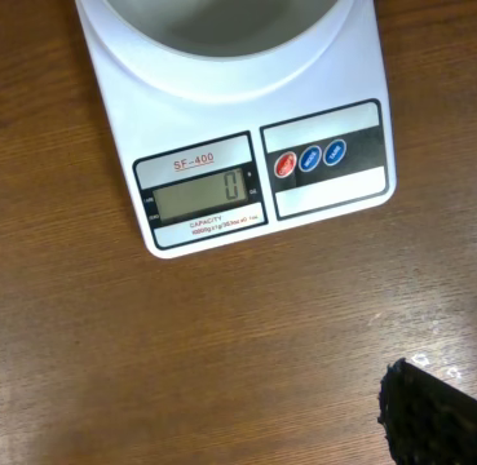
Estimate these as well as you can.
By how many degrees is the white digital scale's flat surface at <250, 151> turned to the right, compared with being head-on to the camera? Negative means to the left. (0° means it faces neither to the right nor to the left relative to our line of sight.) 10
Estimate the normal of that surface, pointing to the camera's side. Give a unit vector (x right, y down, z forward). x=0.15, y=0.29, z=-0.95
